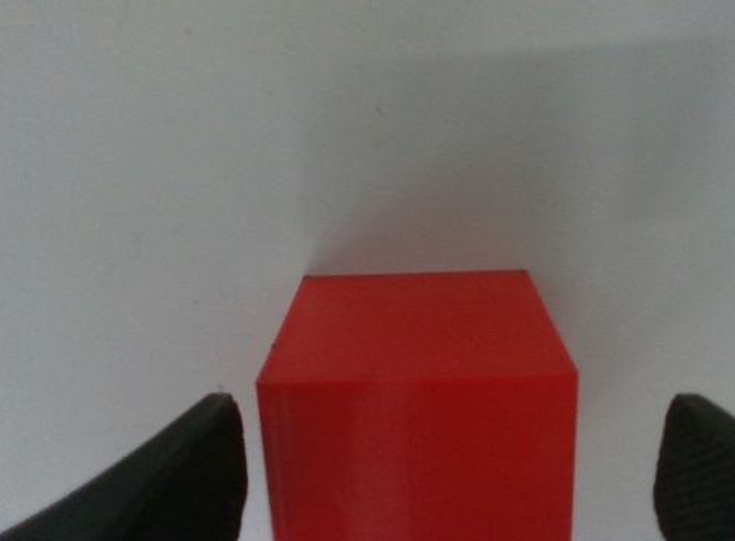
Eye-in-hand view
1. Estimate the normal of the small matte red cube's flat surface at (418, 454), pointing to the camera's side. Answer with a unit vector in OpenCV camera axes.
[-0.02, 0.26, -0.97]
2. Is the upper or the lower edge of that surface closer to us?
upper
